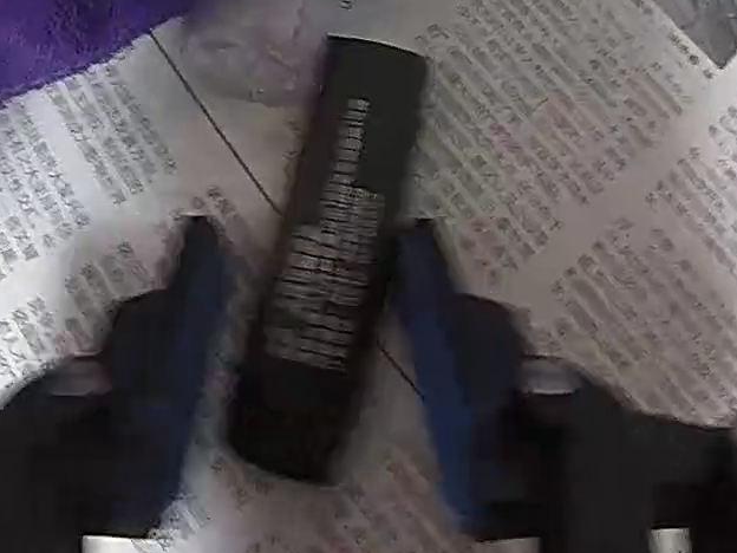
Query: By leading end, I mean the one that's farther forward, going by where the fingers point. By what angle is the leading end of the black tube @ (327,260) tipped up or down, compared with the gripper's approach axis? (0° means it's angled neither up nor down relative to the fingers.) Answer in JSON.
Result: {"direction": "up", "degrees": 48}
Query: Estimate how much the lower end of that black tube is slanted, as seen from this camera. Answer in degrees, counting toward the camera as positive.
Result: 12
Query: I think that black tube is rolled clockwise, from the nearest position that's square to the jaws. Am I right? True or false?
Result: true
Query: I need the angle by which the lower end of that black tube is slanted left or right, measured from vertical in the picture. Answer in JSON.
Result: {"direction": "left", "degrees": 14}
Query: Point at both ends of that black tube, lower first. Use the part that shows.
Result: (272,475) and (378,42)
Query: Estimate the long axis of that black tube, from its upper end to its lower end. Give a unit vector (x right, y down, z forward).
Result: (-0.21, 0.96, -0.18)
